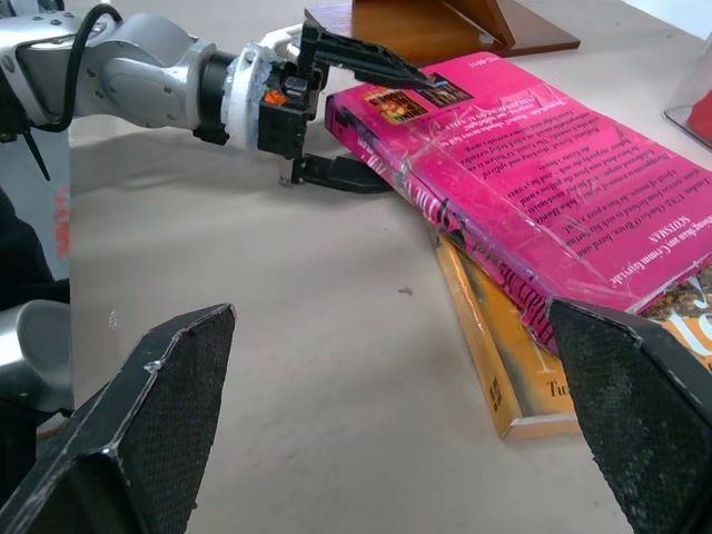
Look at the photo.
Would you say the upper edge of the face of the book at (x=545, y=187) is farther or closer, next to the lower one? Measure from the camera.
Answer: Farther
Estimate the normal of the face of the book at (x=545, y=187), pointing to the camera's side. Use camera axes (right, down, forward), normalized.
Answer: [0.04, -0.64, -0.77]
